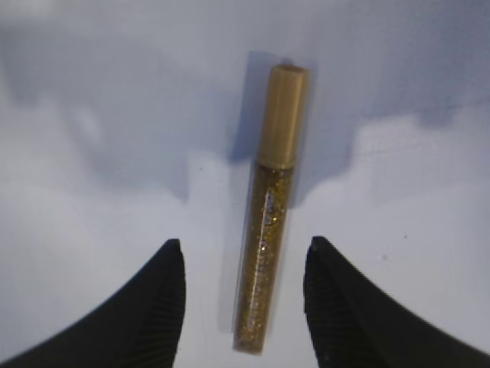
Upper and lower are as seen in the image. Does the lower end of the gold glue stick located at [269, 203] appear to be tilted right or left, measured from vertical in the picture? Left
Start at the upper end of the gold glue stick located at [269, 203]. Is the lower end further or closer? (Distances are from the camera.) Further
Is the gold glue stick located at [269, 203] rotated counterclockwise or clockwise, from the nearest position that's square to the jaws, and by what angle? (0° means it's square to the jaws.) Clockwise by 5°
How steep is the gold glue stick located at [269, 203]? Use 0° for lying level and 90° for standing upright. 1°
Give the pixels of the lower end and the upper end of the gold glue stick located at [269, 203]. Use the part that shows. [247, 352] and [290, 64]
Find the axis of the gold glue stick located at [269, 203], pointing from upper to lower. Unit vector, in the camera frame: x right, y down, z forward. [-0.10, 0.87, 0.47]
